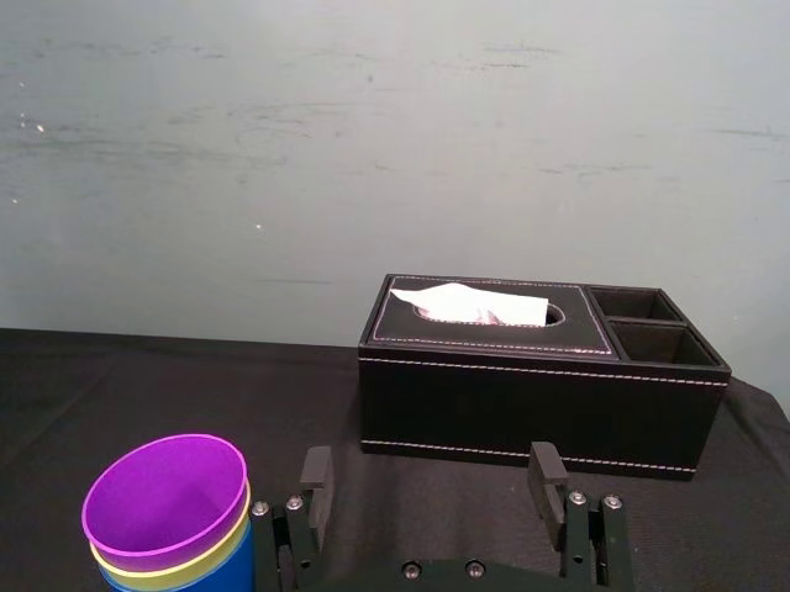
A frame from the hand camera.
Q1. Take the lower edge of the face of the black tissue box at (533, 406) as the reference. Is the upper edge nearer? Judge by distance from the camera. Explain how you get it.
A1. Normal (right, down, forward): x=-0.13, y=0.43, z=-0.89
Result: Yep.

